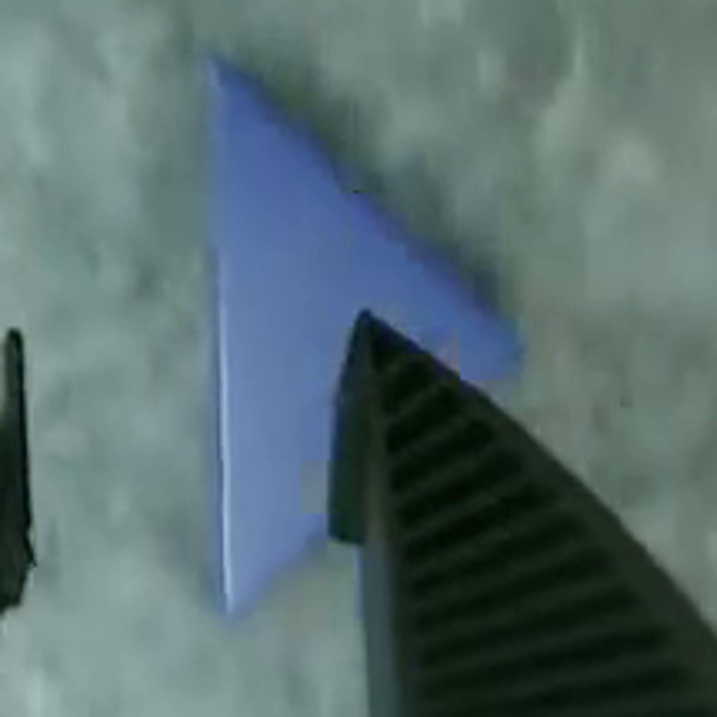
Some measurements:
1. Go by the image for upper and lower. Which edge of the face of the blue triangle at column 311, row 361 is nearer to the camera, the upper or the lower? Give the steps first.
Normal (right, down, forward): x=0.09, y=0.35, z=-0.93
Result: upper
